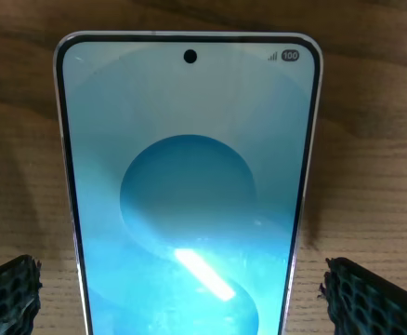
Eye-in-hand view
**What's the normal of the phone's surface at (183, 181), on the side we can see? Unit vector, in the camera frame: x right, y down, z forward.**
[0.14, 0.30, -0.94]

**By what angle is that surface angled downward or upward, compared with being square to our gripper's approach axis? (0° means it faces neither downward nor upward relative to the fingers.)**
8° up.

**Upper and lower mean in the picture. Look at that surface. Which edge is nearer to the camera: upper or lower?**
Upper.

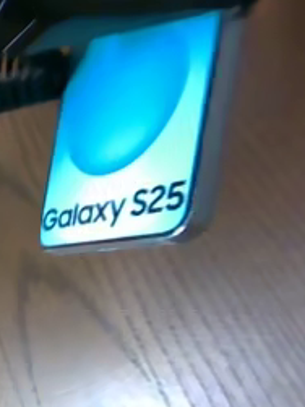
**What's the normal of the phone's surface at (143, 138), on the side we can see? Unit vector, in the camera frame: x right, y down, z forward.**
[-0.69, -0.23, -0.69]

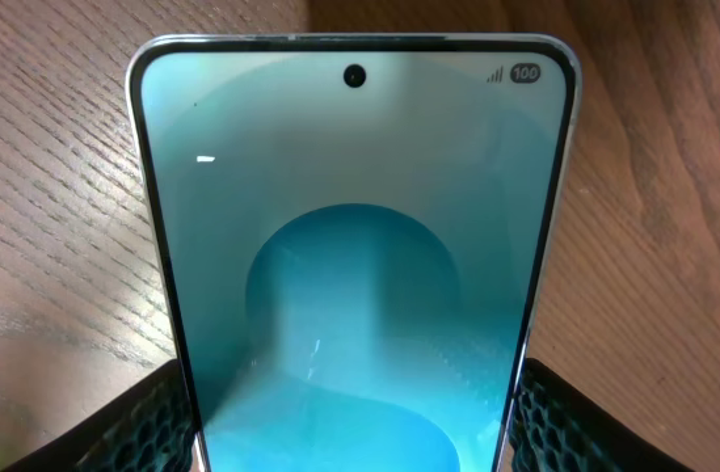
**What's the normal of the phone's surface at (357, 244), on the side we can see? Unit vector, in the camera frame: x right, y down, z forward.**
[0.03, 0.42, -0.91]

